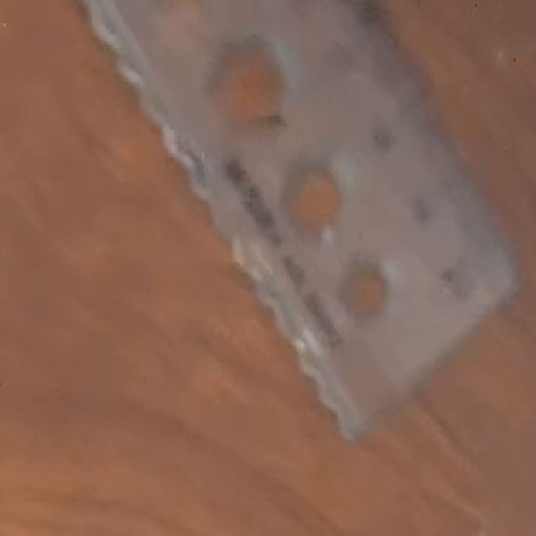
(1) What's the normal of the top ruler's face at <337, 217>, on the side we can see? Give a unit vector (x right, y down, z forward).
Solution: (0.36, -0.25, -0.90)
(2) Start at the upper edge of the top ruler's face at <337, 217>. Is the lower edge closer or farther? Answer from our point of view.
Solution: Closer
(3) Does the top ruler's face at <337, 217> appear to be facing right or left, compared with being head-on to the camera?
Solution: Right
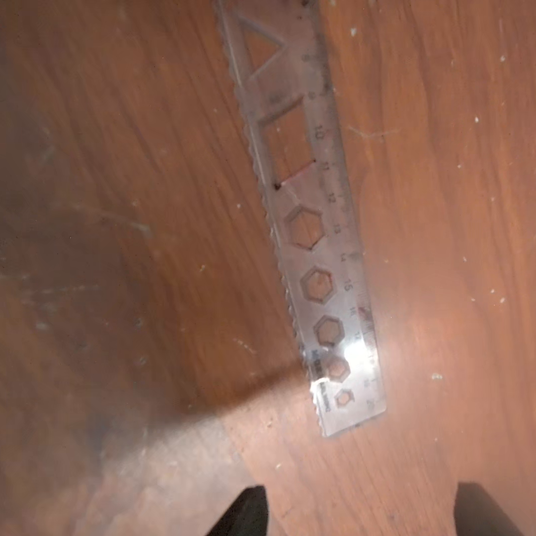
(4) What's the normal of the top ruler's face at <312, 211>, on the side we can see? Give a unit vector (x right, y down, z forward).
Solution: (0.11, 0.14, -0.98)
